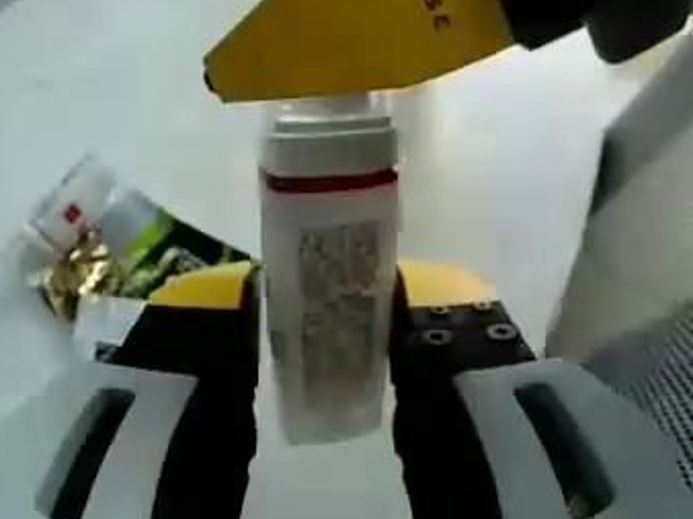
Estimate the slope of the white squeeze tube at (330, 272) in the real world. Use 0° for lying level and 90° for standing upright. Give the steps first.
Ends: upper (326, 95); lower (331, 445)
Axis, lower to upper (right, down, forward): (0.00, -0.87, -0.49)
Up: (-0.17, -0.44, -0.88)
Result: 55°
